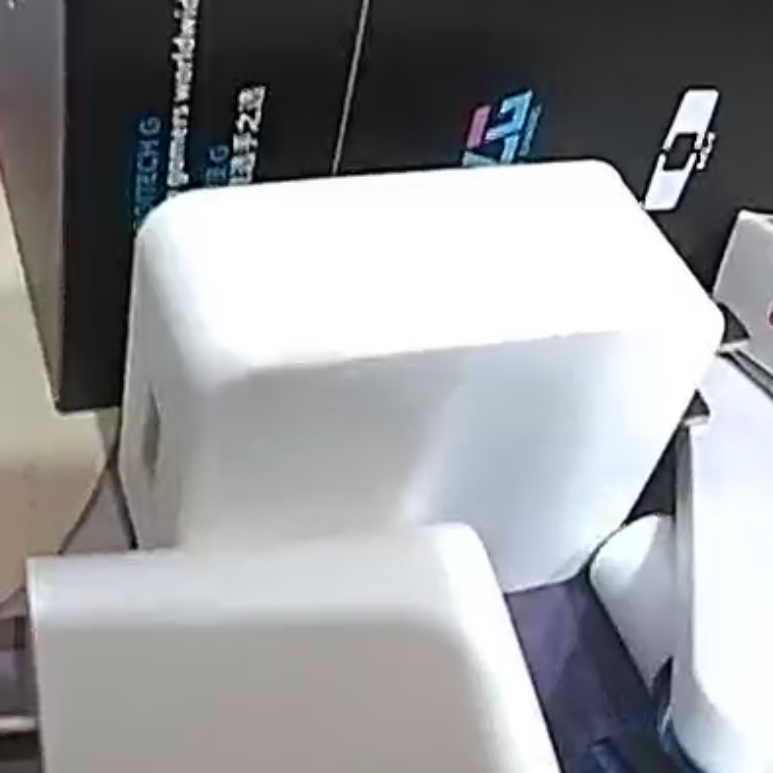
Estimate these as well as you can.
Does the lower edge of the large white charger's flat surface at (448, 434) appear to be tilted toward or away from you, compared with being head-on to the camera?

away

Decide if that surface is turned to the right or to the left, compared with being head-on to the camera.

right

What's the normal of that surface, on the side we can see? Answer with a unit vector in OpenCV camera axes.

[0.35, 0.69, -0.64]

